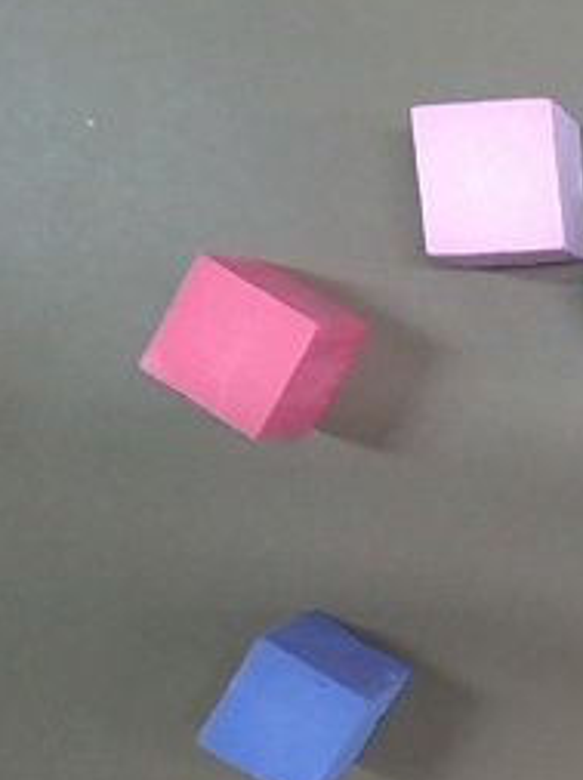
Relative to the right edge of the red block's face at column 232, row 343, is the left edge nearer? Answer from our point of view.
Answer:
no
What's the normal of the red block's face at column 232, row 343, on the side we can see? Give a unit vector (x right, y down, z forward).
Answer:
(-0.40, 0.03, -0.91)
